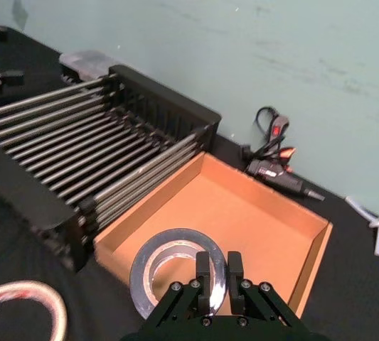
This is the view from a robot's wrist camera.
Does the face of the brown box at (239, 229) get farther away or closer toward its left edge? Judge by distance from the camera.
Closer.

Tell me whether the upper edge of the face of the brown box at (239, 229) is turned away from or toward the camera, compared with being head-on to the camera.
Away from the camera.

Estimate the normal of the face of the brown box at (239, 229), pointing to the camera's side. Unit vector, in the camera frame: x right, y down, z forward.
[0.15, -0.74, -0.66]

